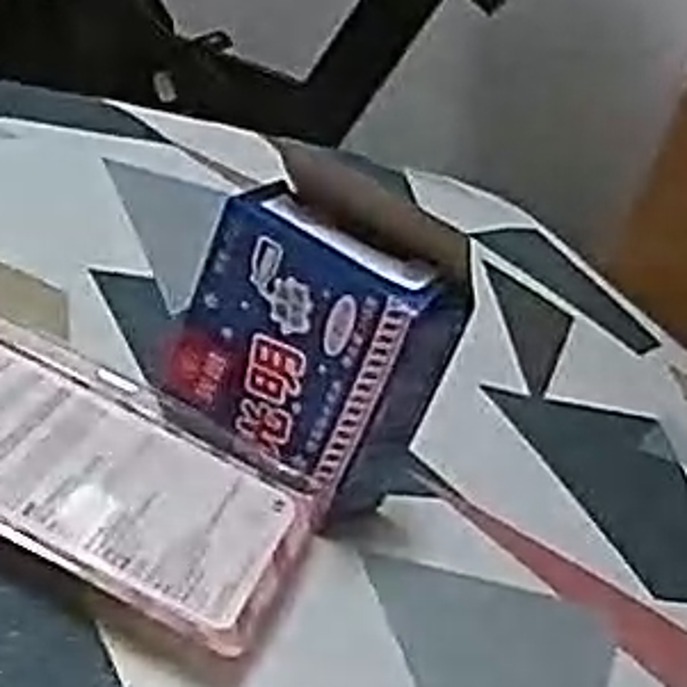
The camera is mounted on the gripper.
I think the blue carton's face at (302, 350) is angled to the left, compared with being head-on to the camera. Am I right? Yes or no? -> yes
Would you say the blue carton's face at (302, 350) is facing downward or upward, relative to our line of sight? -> down
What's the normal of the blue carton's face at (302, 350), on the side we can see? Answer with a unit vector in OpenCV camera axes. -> (-0.52, 0.18, -0.84)
